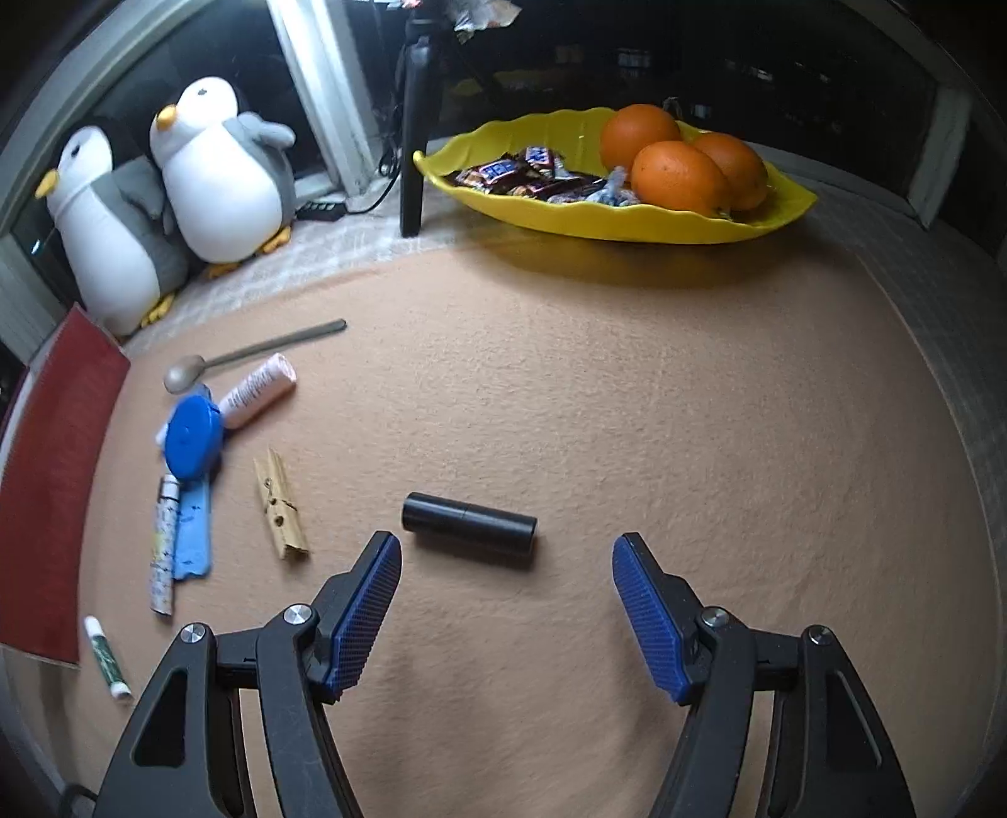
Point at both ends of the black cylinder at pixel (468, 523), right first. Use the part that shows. (534, 539) and (403, 505)
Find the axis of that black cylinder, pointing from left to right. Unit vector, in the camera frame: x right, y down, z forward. x=0.96, y=0.19, z=-0.21
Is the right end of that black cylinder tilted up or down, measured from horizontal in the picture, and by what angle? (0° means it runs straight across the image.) Down by 15 degrees
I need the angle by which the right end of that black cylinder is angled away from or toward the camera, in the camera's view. Toward by 14 degrees
